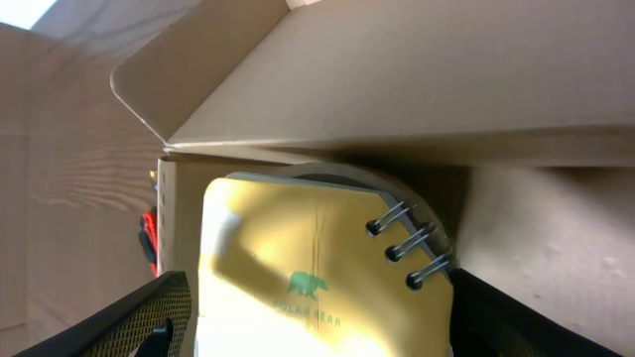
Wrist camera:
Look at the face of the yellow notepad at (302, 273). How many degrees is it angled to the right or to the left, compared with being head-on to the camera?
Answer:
to the left by 27 degrees
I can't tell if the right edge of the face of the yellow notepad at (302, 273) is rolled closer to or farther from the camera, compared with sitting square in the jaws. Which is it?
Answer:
closer to the camera
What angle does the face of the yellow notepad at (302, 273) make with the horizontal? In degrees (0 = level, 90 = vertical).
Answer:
13 degrees
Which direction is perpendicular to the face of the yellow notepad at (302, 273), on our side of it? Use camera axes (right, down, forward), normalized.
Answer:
(-0.40, -0.02, -0.92)
